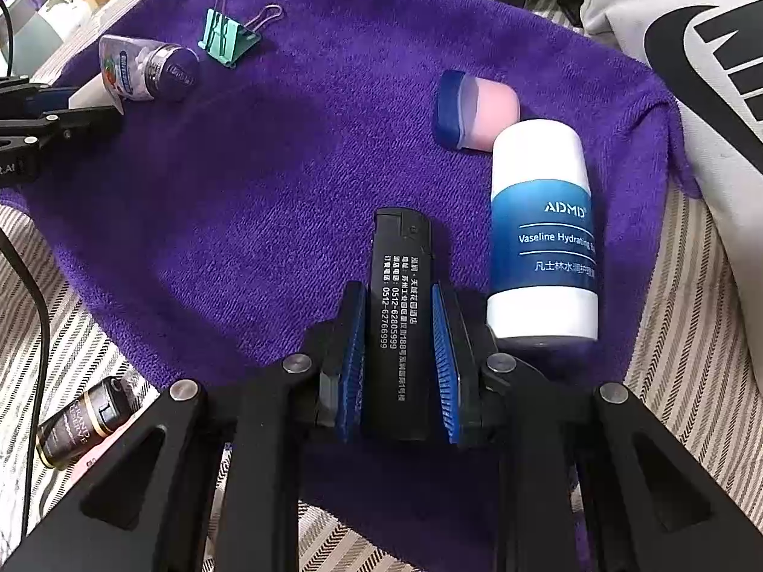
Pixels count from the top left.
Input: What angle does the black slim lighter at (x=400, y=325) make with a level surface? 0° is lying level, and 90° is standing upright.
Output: 5 deg.
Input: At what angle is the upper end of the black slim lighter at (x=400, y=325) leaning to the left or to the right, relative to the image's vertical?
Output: To the right by 3 deg.
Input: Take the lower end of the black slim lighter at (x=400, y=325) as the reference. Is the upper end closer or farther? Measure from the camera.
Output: Farther.
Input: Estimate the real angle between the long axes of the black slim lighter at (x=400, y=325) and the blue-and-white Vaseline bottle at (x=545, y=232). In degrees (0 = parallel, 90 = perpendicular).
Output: 7 deg.
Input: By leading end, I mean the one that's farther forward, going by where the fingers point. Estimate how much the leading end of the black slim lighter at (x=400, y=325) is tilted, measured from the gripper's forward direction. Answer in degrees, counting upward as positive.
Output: 43
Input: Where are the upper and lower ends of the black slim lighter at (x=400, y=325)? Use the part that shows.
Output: (x=406, y=208) and (x=394, y=440)
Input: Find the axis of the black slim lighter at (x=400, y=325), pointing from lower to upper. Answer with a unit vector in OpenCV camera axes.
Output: [0.07, -0.94, 0.32]
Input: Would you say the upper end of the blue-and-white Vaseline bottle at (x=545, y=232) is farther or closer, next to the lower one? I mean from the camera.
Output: Farther.
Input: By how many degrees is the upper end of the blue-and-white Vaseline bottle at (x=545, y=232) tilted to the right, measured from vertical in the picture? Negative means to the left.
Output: -1
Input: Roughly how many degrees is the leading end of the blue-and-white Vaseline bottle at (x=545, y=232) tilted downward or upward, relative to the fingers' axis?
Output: Upward by 46 deg.
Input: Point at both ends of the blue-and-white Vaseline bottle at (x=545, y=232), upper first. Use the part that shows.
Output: (x=539, y=119) and (x=542, y=345)
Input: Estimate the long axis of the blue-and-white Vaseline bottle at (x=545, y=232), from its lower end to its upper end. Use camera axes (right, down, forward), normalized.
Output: [0.18, -0.95, 0.25]
